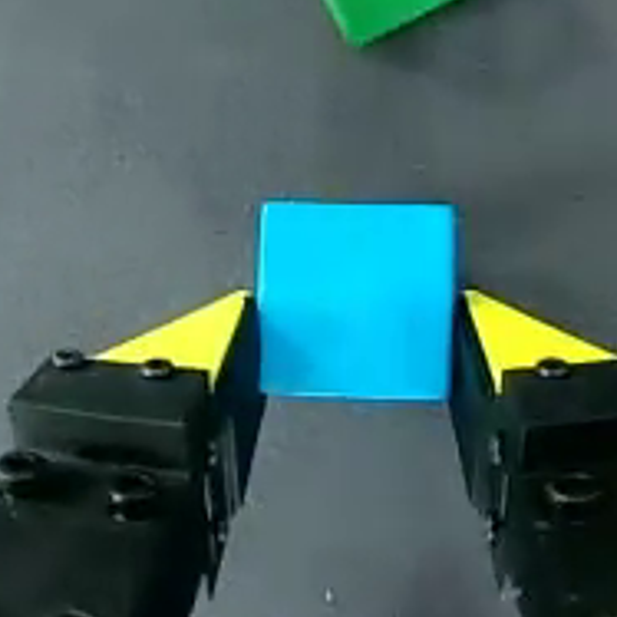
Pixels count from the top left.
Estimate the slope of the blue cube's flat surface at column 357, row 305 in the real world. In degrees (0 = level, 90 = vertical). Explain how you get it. Normal (right, down, forward): (-0.18, 0.03, -0.98)
Up: (-0.22, -0.02, -0.97)
Result: 4°.
